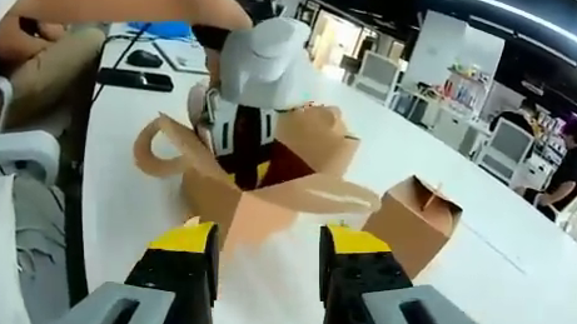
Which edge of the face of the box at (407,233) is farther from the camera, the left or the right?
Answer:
left
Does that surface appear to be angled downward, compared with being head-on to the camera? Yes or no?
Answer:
yes
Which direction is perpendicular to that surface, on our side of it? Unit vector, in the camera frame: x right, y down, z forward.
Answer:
(-0.71, 0.10, -0.70)
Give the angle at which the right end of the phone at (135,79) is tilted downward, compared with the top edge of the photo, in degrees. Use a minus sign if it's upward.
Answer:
7
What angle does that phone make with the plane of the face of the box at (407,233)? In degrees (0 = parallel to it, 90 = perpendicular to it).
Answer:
79 deg
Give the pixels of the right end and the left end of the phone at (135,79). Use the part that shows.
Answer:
(173,84) and (96,75)
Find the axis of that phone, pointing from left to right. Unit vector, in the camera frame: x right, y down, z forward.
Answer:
(0.83, -0.02, 0.56)
